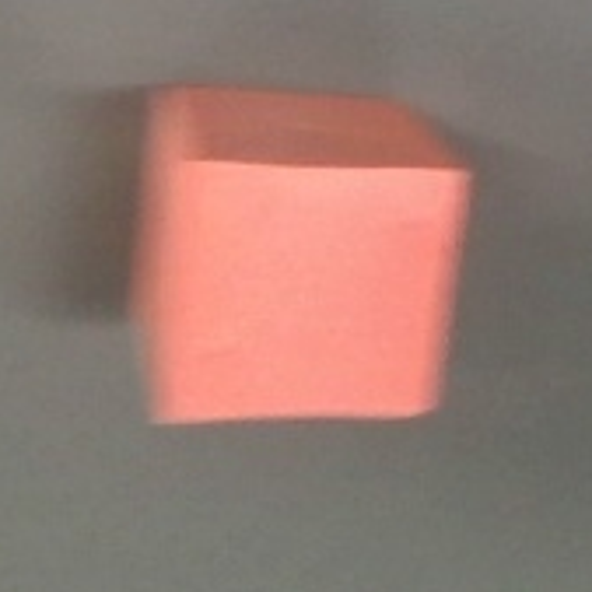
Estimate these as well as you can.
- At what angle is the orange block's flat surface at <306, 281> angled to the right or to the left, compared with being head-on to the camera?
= right by 11 degrees
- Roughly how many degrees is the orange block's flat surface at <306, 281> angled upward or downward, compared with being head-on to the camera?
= down by 25 degrees
